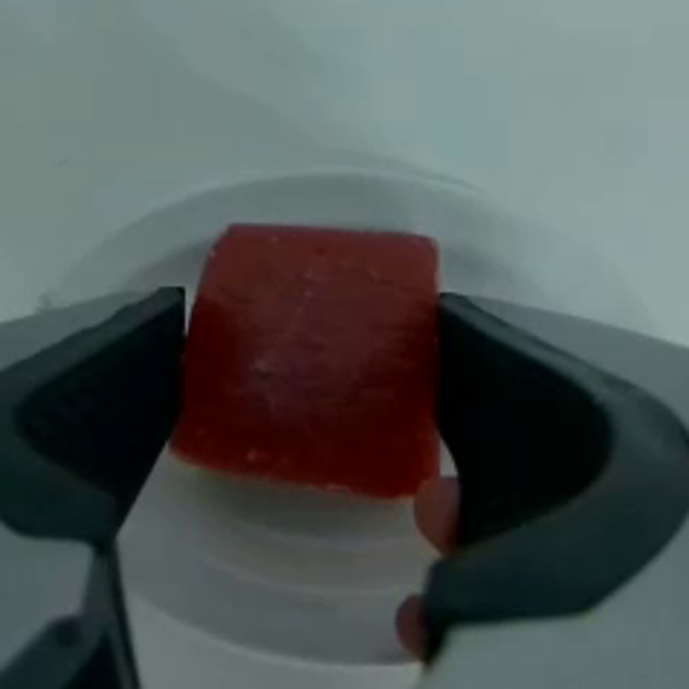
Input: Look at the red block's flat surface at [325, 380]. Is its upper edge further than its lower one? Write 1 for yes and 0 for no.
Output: 0
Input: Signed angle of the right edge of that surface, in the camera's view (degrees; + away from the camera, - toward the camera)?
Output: 0
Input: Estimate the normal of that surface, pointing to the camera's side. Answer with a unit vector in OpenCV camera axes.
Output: x=0.04, y=0.16, z=-0.99
